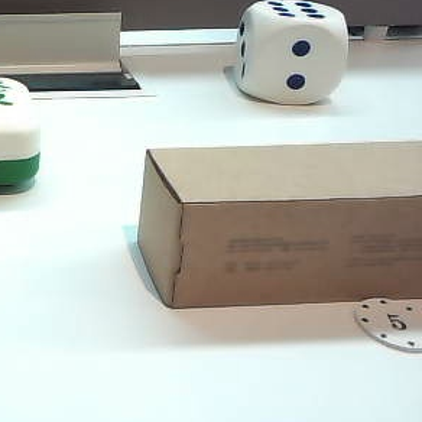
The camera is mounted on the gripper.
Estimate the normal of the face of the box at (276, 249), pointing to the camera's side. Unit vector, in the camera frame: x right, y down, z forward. x=0.35, y=0.49, z=-0.80
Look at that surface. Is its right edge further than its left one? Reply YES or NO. YES
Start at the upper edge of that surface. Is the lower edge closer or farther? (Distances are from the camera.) Farther
